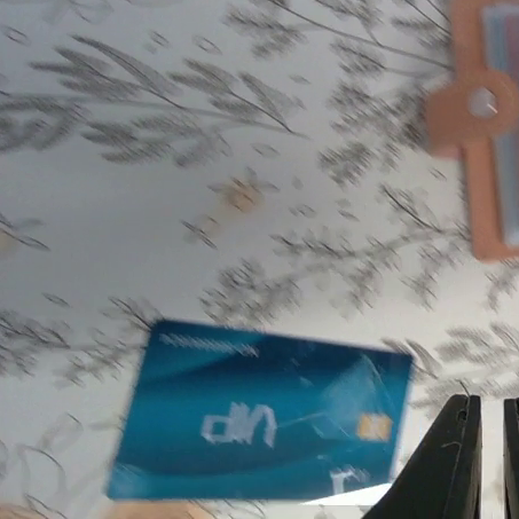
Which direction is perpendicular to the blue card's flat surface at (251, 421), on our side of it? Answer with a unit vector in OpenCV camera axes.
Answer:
(0.00, 0.00, -1.00)
